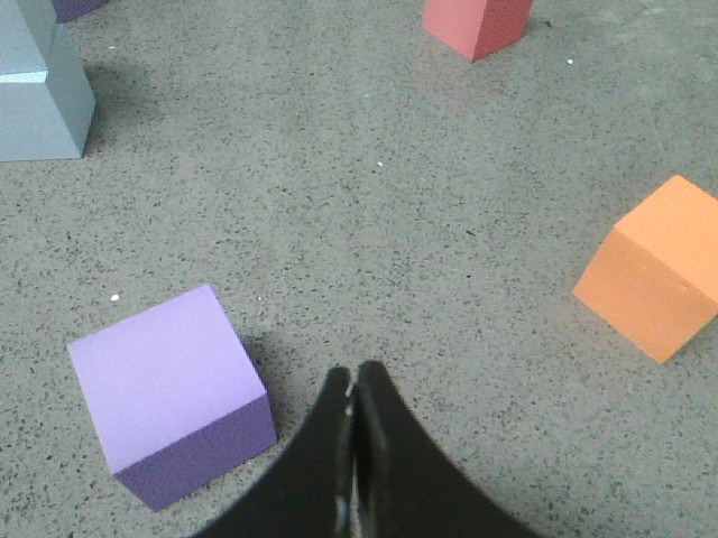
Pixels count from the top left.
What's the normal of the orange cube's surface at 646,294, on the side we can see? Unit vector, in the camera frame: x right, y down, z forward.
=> x=-0.77, y=0.50, z=-0.41
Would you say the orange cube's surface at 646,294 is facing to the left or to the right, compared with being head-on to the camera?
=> left
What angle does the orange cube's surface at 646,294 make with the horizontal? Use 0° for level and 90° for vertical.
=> 89 degrees
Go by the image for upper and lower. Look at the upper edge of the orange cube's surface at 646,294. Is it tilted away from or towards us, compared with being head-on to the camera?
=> towards
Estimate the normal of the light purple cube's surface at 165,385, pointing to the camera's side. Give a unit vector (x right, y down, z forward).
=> x=0.06, y=-0.56, z=-0.83
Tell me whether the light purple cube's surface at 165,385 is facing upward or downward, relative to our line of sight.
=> up
